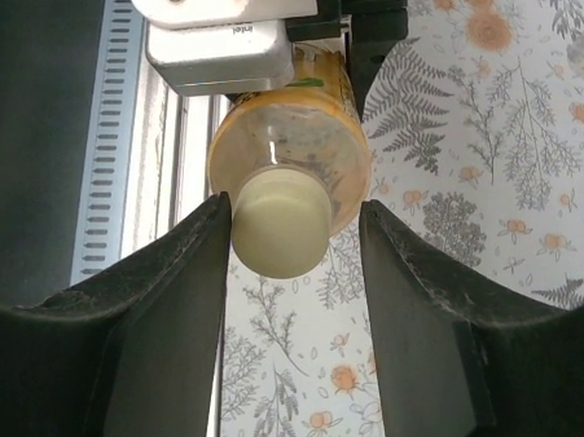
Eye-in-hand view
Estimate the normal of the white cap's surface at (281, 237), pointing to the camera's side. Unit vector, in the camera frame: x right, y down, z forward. [0.00, 0.48, -0.88]
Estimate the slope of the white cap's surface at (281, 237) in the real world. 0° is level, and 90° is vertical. 37 degrees
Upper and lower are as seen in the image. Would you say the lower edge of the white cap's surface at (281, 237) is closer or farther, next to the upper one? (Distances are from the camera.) farther
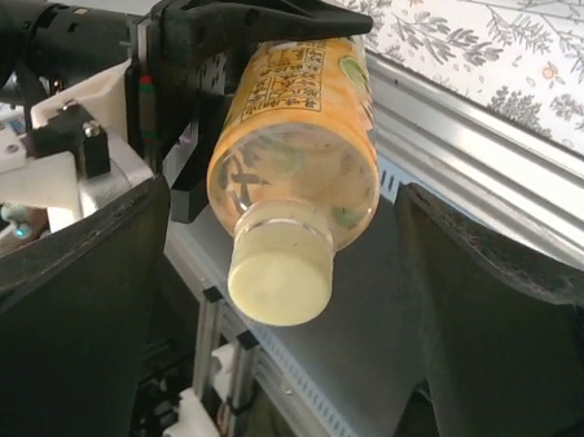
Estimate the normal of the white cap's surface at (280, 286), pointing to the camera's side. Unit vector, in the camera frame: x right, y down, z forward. [-0.12, 0.51, -0.85]
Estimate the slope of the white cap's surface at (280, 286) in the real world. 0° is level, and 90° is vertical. 45 degrees
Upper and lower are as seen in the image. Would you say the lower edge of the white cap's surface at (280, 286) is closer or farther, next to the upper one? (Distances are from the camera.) farther
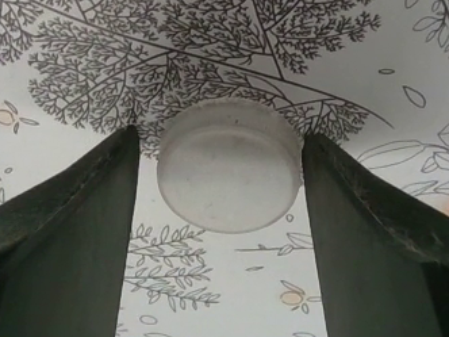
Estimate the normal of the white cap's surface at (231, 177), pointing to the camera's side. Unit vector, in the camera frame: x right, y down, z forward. [-0.08, 0.63, -0.77]
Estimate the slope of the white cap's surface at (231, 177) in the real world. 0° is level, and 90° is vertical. 3 degrees
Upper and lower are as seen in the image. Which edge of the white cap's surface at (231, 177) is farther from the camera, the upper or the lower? lower
